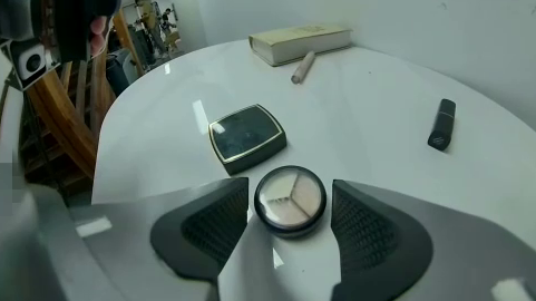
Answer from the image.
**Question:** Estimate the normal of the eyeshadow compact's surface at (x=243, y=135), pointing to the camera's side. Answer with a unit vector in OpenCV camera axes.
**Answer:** [-0.17, -0.62, -0.77]

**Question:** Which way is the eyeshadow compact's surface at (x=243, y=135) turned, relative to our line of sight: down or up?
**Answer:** up

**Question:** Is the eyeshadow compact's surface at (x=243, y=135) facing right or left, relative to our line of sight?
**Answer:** left

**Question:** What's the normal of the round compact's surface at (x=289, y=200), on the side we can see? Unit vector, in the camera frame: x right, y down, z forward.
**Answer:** [-0.18, -0.60, -0.78]

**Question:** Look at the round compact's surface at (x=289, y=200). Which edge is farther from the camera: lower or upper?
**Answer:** the upper edge

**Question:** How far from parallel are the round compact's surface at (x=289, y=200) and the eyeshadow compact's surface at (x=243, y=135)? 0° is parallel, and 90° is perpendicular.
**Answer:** 1°

